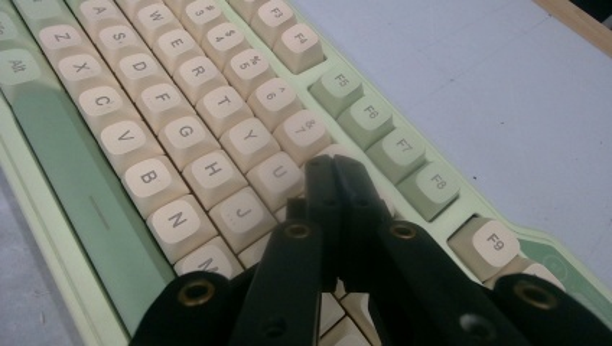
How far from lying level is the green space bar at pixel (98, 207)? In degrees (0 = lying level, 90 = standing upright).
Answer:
0°
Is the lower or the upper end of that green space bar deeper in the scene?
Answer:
The upper end
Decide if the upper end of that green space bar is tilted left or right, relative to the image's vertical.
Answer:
Left
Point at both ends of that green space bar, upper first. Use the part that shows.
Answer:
(31, 84) and (157, 316)
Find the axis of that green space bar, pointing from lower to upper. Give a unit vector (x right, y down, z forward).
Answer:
x=-0.60, y=-0.75, z=0.27
